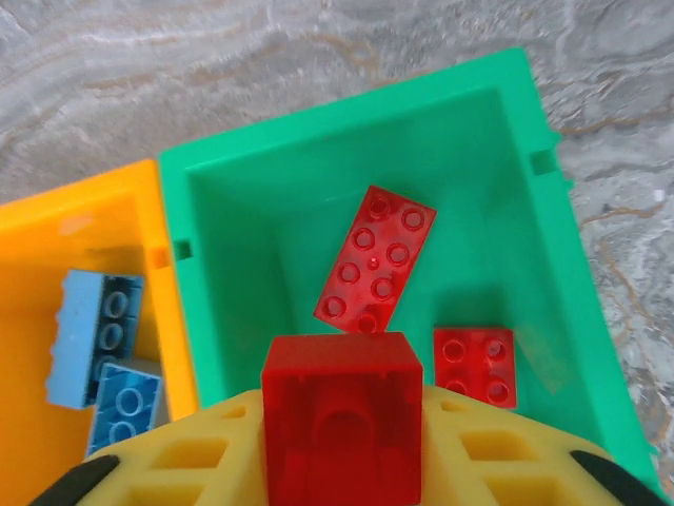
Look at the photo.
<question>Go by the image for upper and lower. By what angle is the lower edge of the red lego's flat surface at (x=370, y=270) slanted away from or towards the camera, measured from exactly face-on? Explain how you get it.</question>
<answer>Normal (right, down, forward): (-0.15, -0.05, -0.99)
Result: 0 degrees.</answer>
